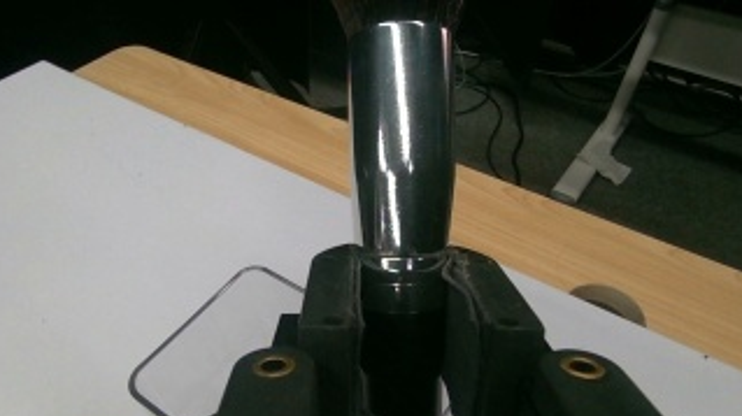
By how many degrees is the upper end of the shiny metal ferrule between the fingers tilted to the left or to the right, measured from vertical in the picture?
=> To the left by 2 degrees.
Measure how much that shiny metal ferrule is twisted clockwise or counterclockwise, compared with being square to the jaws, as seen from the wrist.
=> Counterclockwise by 3 degrees.
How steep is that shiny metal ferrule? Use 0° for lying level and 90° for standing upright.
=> 49 degrees.
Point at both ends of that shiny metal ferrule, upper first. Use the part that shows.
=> <397, 21> and <406, 268>
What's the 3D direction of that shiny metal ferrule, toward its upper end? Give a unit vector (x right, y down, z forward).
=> (-0.05, -1.00, -0.04)
